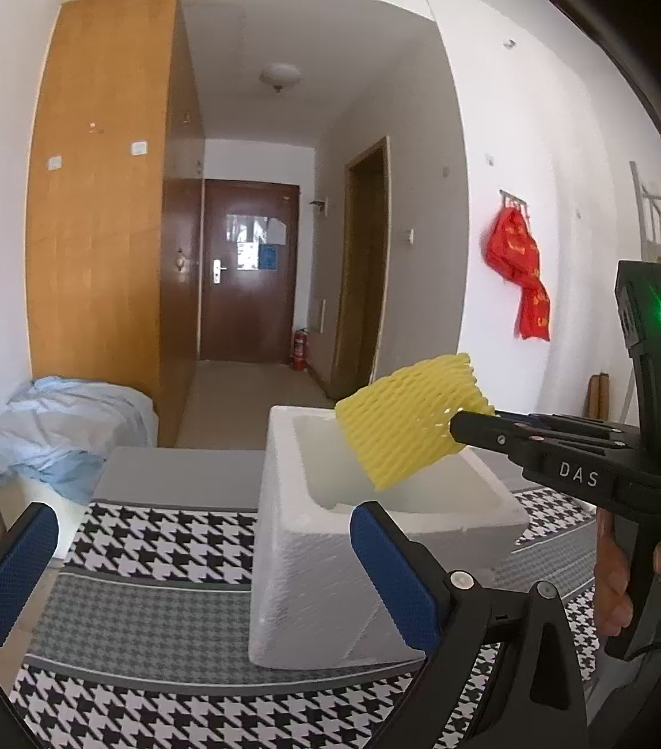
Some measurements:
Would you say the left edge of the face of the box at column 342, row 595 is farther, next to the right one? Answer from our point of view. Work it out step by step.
Normal (right, down, forward): [0.21, 0.28, -0.94]
Result: Nope.
